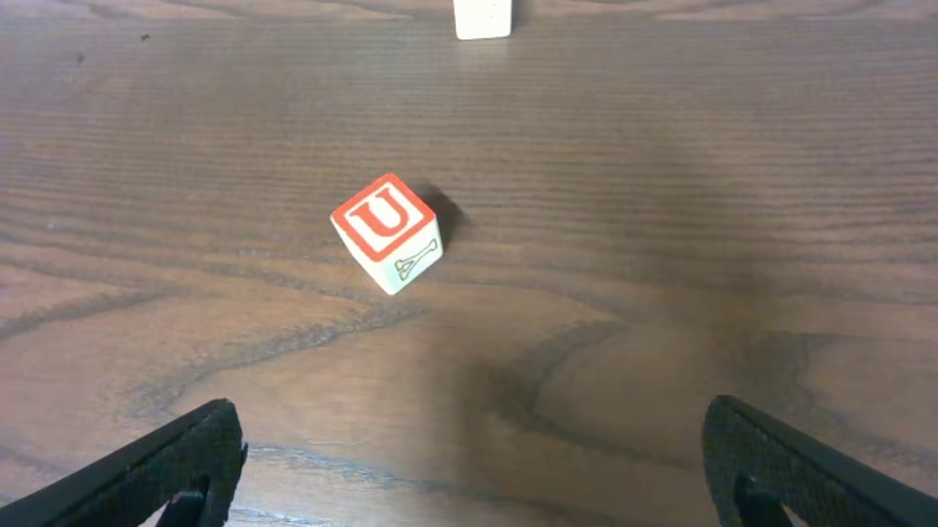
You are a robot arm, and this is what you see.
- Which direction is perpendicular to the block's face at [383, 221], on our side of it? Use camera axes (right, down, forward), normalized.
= (-0.03, -0.44, -0.90)
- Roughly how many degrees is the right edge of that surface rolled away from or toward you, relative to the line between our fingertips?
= toward me by 2°
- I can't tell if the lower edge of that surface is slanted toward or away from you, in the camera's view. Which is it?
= toward me
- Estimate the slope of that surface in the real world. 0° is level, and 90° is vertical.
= 2°
